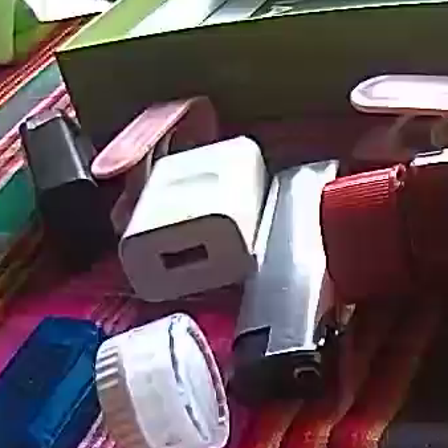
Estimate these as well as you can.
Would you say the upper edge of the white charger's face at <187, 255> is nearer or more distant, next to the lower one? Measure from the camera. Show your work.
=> Normal (right, down, forward): [-0.15, 0.52, -0.84]
Result: nearer
